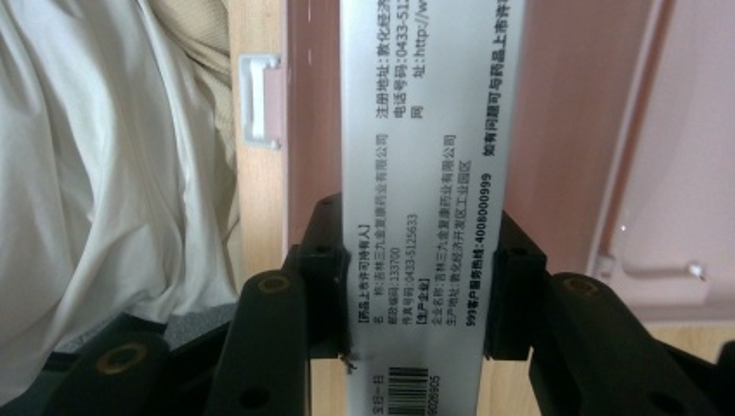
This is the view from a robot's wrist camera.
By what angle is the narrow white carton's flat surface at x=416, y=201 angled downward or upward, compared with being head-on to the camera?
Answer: 17° down
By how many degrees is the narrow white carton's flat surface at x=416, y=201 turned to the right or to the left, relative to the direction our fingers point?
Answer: 2° left
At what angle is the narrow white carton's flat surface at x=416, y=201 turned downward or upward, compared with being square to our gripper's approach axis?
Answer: 0°
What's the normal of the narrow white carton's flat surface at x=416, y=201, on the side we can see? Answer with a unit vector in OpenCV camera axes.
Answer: (-0.04, 0.30, -0.95)
